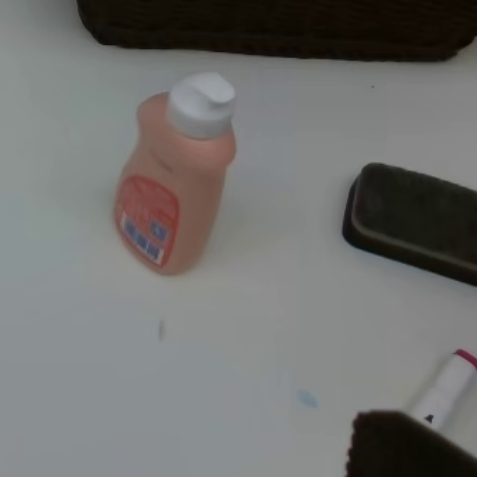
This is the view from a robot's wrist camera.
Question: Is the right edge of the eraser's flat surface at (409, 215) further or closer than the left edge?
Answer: further

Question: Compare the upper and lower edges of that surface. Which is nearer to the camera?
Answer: the lower edge

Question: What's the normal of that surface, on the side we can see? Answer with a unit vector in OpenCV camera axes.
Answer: x=0.21, y=-0.52, z=-0.83

